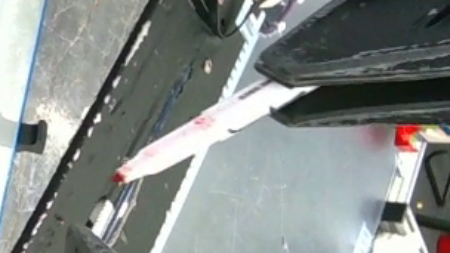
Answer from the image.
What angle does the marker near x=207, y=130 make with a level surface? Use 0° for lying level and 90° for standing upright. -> 36 degrees.
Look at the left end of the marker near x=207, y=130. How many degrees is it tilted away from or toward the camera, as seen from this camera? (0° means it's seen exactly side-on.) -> 14 degrees toward the camera.
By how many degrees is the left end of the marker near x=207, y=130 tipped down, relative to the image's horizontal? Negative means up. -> 29
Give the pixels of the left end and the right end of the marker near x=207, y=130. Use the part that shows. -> x=114, y=181 and x=308, y=73
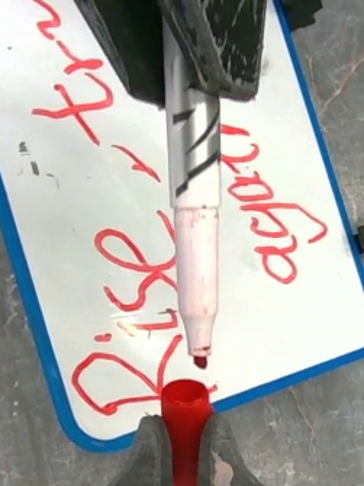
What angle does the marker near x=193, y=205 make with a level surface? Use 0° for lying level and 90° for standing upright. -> 14 degrees.
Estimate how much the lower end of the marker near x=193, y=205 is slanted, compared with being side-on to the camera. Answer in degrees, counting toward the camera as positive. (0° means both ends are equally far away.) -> -3
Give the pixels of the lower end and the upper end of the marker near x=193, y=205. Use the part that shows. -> x=200, y=367 and x=186, y=24
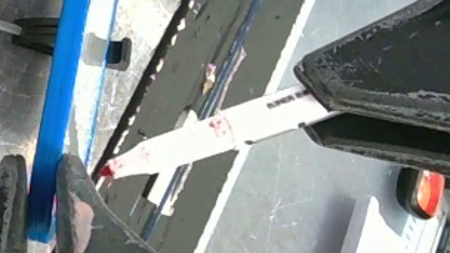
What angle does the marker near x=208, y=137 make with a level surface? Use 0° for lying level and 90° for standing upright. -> 40 degrees.
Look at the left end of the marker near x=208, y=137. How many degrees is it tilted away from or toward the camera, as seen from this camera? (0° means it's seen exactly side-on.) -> 6 degrees toward the camera.
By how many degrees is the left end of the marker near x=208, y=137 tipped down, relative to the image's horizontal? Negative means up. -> 19
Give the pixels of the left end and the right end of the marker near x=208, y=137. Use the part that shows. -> x=99, y=175 and x=325, y=95
